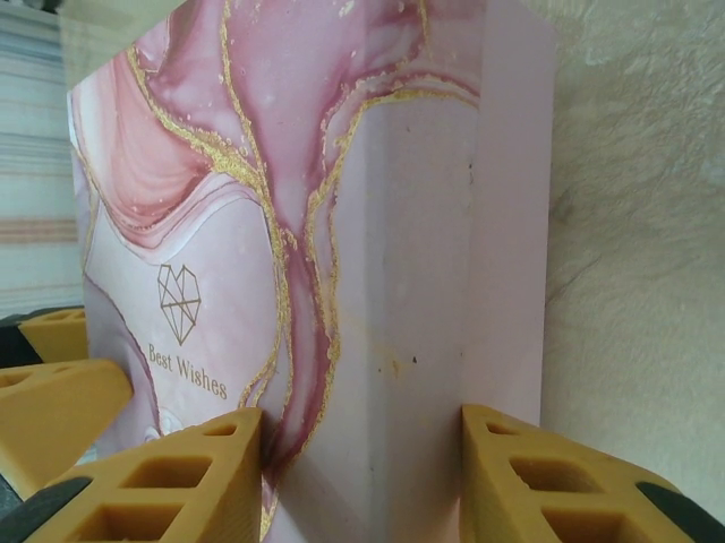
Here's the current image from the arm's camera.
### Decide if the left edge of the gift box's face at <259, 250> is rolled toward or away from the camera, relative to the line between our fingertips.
away from the camera

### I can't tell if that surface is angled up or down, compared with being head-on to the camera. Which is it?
down

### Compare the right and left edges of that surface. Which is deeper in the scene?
the left edge

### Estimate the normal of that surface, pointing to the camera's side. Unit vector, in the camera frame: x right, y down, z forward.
[-0.69, 0.12, -0.71]

